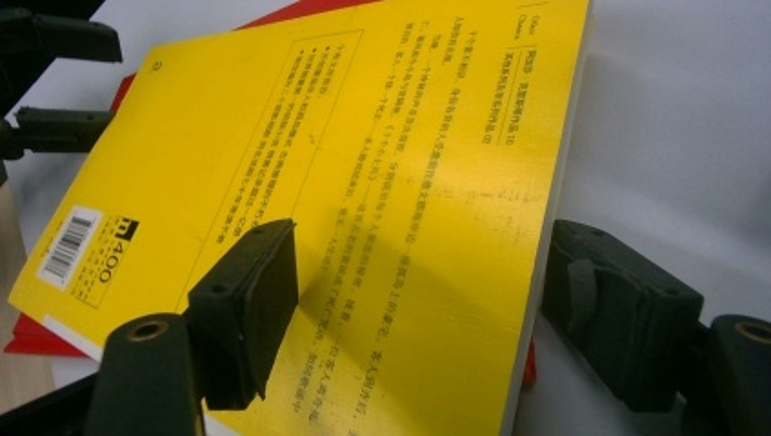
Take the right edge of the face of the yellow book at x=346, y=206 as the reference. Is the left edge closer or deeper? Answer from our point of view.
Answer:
deeper
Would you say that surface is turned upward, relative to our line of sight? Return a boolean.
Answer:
true
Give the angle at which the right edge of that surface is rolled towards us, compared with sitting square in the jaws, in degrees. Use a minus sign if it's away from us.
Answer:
26
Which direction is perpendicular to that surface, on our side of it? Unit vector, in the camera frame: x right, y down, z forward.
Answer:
x=-0.43, y=-0.34, z=-0.83
